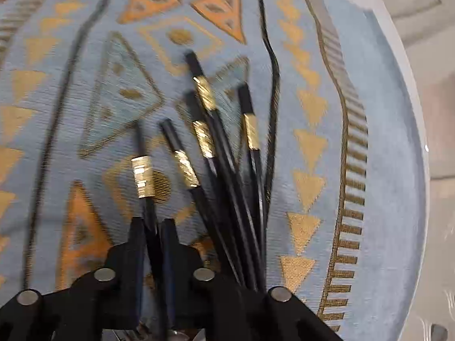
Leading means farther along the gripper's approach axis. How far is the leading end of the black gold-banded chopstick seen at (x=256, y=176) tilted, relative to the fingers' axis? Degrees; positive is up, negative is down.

64

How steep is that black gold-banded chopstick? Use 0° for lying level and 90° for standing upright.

2°

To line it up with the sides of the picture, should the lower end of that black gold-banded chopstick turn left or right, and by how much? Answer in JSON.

{"turn": "left", "degrees": 6}

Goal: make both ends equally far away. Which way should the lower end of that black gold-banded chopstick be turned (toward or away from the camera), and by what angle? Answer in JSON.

{"turn": "away", "degrees": 7}

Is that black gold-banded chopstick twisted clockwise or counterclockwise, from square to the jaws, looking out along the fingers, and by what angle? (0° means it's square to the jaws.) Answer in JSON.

{"direction": "counterclockwise", "degrees": 3}

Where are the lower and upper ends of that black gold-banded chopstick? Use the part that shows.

(x=260, y=269) and (x=241, y=83)

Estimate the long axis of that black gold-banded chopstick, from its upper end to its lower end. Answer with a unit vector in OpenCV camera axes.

[0.10, 0.98, -0.14]

